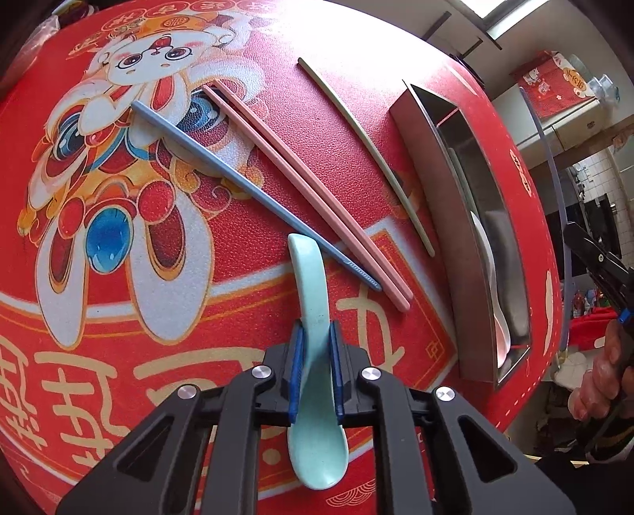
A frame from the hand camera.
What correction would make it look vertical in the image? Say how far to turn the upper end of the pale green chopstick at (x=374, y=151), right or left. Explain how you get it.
Ends: upper (x=299, y=58); lower (x=434, y=256)
Result: Turn it right by 34°.
